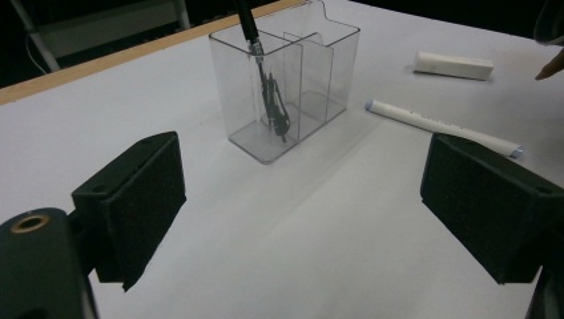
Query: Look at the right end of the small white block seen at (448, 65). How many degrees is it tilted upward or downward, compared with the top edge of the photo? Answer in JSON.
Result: {"direction": "down", "degrees": 7}
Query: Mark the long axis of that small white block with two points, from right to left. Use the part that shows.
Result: (492, 71) and (408, 61)
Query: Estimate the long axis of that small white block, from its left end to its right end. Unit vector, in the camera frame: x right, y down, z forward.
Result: [0.98, 0.17, -0.14]
